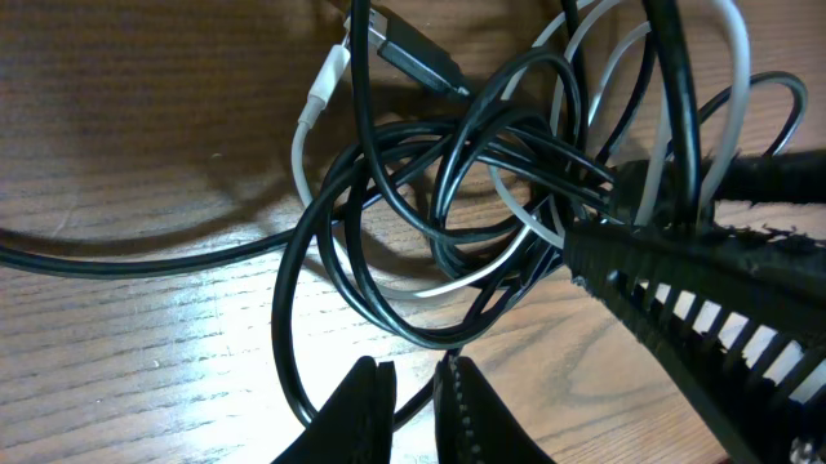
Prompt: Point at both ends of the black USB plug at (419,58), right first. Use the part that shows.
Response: (469,95) and (365,19)

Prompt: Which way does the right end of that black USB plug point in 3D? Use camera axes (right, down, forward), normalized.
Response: x=0.79, y=0.37, z=0.48

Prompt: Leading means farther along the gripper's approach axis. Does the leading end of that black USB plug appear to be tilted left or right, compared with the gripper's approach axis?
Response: Right.

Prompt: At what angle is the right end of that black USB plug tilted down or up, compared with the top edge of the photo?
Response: 36° down.

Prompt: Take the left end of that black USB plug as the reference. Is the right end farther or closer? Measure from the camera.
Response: Farther.

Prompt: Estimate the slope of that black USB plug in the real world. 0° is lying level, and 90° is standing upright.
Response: 1°.

